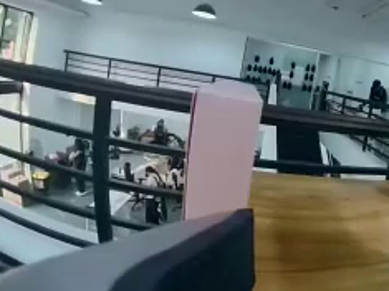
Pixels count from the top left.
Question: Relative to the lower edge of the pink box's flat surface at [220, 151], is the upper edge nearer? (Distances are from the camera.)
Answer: Yes.

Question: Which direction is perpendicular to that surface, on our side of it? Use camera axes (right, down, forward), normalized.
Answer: x=-0.19, y=0.28, z=-0.94

